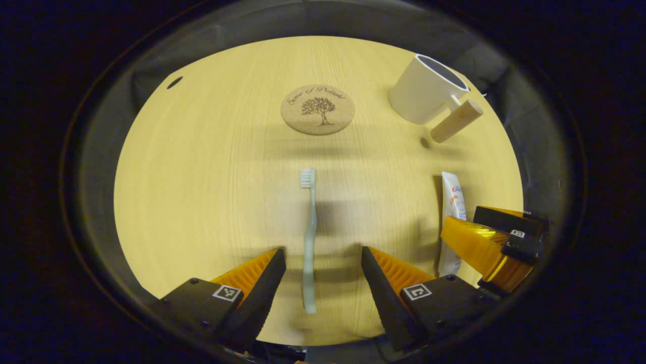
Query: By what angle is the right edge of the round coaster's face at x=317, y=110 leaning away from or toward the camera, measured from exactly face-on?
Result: 2 deg away
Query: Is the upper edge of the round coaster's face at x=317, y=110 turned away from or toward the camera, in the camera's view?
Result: away
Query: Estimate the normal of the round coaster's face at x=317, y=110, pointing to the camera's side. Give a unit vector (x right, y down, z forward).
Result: [0.06, -0.18, -0.98]
